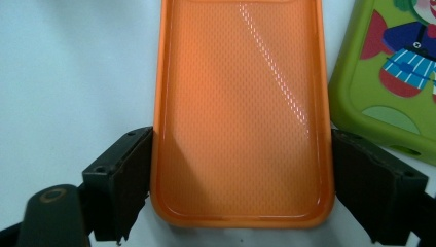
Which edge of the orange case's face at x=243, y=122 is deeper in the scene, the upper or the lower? Upper
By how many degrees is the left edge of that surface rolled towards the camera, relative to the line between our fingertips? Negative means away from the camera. -2
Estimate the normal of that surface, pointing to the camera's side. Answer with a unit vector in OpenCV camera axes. [-0.02, -0.22, -0.98]
